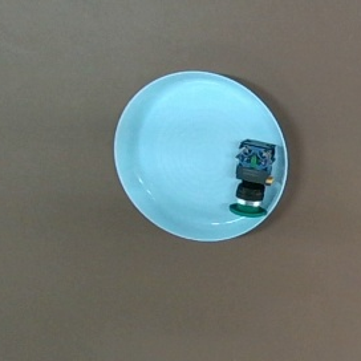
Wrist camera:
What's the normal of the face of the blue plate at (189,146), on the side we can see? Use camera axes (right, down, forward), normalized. x=-0.36, y=0.26, z=-0.89
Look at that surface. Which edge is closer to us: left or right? The right edge.
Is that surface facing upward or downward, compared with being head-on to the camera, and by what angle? 12 degrees downward.
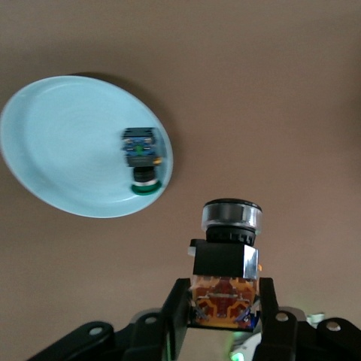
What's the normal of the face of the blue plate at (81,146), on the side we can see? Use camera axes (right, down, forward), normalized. x=-0.04, y=0.53, z=-0.84
